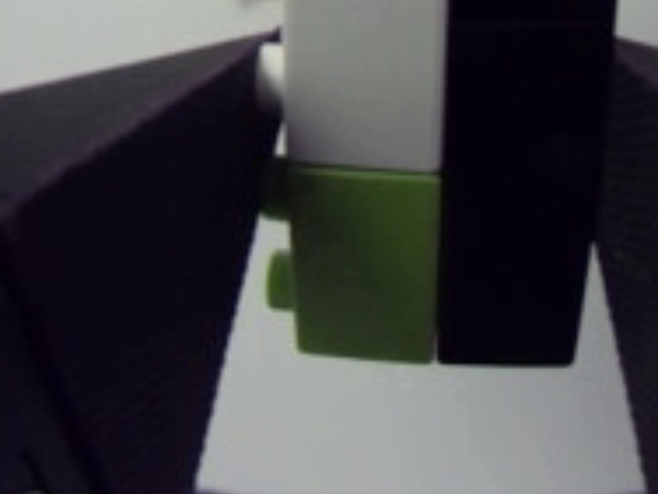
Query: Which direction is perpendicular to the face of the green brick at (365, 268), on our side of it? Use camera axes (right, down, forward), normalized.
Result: [-0.19, 0.57, -0.80]
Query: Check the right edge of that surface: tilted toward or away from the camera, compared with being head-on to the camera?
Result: Toward.
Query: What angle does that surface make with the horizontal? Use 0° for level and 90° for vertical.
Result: 42°.
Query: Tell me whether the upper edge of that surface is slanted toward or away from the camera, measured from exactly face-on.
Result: Toward.
